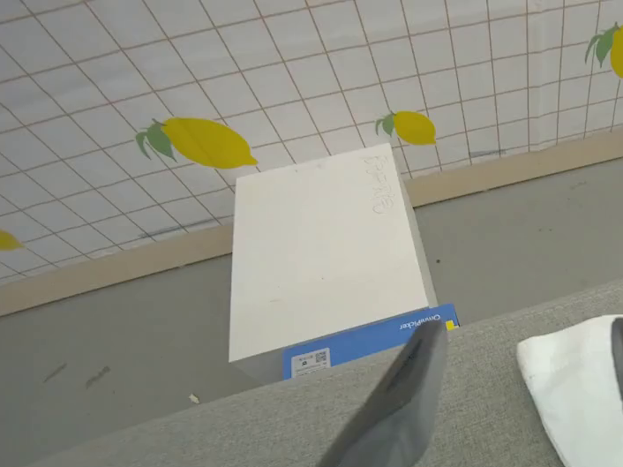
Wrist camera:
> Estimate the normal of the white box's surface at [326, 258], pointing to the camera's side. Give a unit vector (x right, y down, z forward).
x=-0.38, y=-0.61, z=-0.69
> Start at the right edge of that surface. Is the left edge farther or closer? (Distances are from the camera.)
Farther
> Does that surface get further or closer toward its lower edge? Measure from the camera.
Closer
